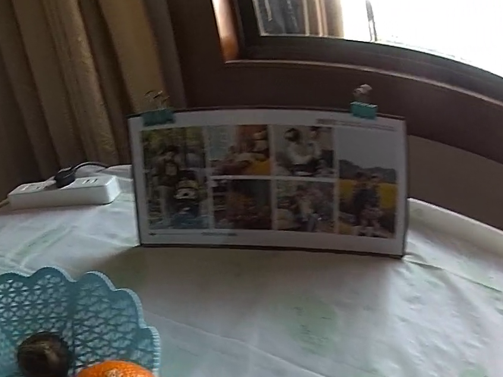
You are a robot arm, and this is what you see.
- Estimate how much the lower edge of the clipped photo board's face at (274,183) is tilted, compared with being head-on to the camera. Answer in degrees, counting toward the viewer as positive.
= -3
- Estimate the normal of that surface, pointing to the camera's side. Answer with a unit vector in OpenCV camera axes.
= x=-0.02, y=0.07, z=-1.00
